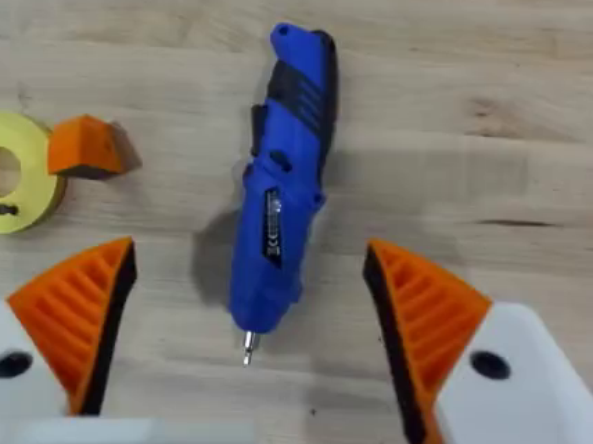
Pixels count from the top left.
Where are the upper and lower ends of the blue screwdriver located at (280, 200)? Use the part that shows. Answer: (317, 28) and (246, 364)
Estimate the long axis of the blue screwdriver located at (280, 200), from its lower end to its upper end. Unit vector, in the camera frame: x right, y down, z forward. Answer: x=0.21, y=-0.98, z=0.01
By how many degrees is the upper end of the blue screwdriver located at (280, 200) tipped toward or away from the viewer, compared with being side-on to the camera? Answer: 3 deg away.
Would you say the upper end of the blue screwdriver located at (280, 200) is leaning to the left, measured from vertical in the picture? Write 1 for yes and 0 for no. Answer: 0
